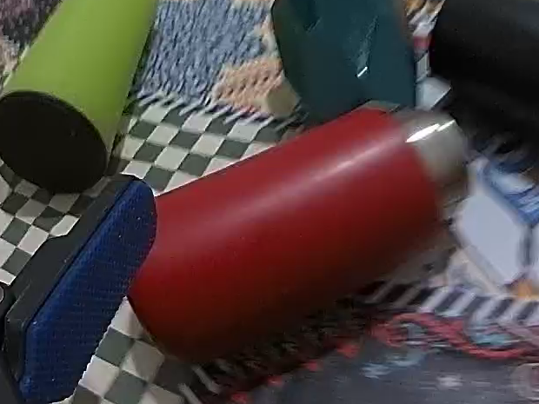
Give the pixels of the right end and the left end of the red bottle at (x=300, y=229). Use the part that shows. (x=458, y=129) and (x=139, y=320)
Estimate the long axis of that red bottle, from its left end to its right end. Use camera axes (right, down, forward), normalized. [0.85, -0.50, 0.15]
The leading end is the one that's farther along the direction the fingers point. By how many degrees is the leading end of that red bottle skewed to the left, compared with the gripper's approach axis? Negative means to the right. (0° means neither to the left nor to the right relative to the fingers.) -55
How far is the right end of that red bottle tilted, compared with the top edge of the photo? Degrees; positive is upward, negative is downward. 31
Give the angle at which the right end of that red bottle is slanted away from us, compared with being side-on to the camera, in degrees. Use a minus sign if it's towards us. 11
